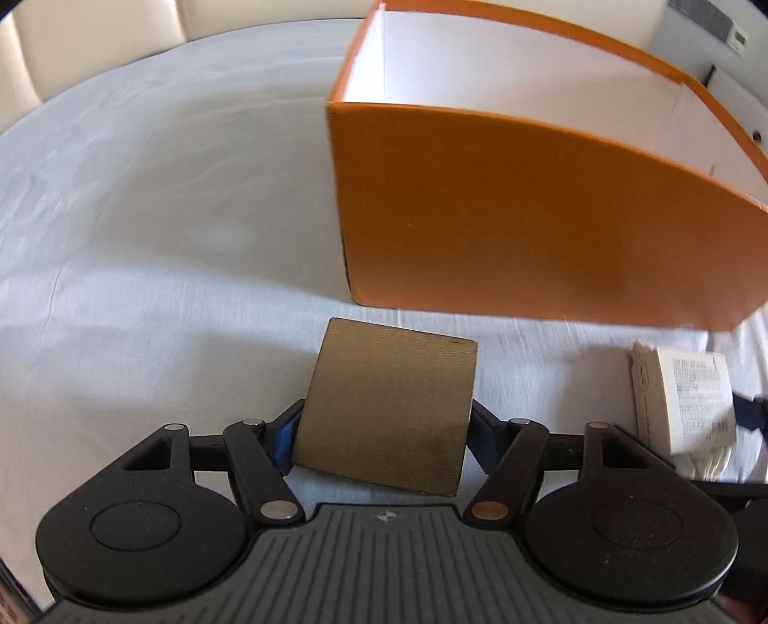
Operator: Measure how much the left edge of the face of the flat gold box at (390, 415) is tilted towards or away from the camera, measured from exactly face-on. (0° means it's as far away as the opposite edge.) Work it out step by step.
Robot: Normal (right, down, forward): (-0.03, -0.44, -0.90)
Result: Away from the camera by 1 degree
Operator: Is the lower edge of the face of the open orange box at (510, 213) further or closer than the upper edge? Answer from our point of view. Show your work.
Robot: Normal (right, down, forward): (-0.09, 0.86, -0.51)
Result: Further
